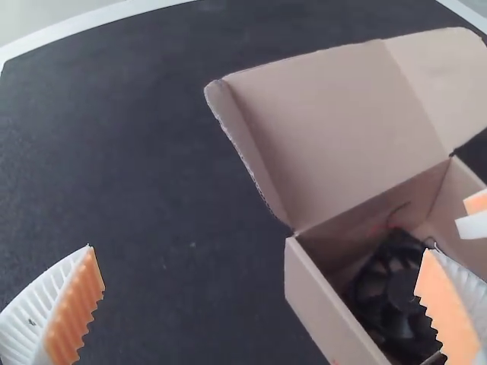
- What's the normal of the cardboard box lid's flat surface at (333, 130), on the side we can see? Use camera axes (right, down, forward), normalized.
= x=0.21, y=-0.31, z=-0.93
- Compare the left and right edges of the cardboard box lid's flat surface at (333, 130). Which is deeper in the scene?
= right
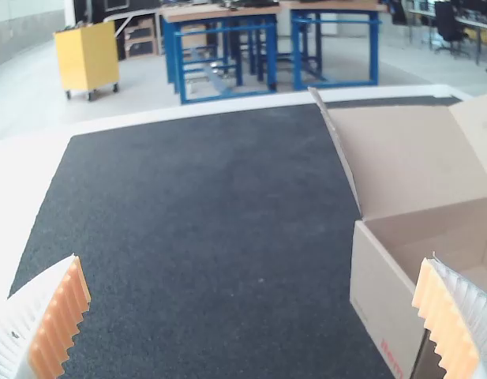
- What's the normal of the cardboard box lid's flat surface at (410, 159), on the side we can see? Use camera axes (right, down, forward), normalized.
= x=0.06, y=-0.56, z=-0.83
